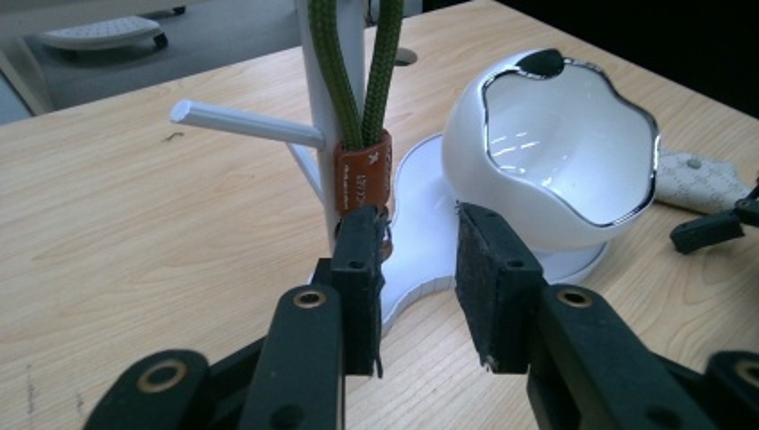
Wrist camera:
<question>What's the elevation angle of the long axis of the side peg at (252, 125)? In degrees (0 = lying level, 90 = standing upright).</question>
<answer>35°</answer>
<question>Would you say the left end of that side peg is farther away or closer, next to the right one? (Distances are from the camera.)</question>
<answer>closer</answer>
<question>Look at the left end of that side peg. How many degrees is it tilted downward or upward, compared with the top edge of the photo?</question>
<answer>11° up</answer>
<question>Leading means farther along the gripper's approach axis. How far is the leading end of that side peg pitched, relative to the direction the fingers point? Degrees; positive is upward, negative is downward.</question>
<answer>-16</answer>
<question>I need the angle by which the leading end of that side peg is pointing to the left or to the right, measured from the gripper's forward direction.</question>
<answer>36° right</answer>
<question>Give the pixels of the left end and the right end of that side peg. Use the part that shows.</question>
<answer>(172, 109) and (323, 139)</answer>
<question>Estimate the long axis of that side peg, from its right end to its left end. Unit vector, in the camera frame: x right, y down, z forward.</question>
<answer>(-0.57, 0.03, -0.82)</answer>
